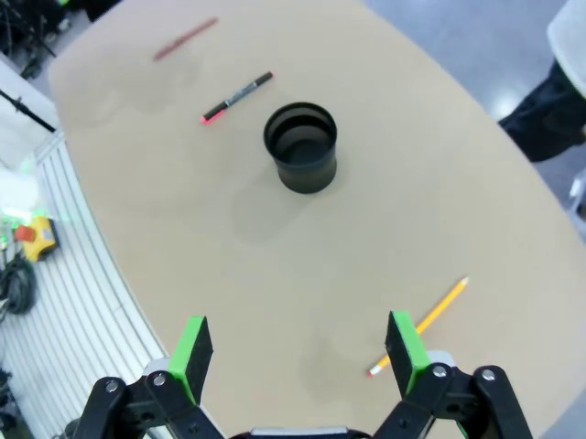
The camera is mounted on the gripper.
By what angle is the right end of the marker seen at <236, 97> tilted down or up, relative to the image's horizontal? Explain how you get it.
Ends: right <272, 73>; left <202, 121>
Result: Up by 35°.

